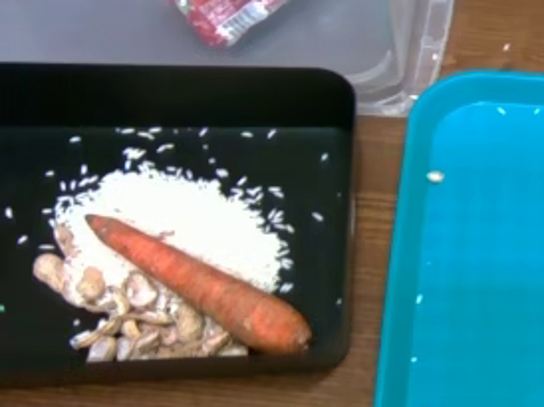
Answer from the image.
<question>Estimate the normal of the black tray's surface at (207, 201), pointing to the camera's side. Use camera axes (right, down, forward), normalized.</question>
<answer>(-0.30, -0.57, -0.77)</answer>
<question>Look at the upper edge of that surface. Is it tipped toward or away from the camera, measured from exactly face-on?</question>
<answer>away</answer>
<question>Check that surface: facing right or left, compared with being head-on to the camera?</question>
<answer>left</answer>
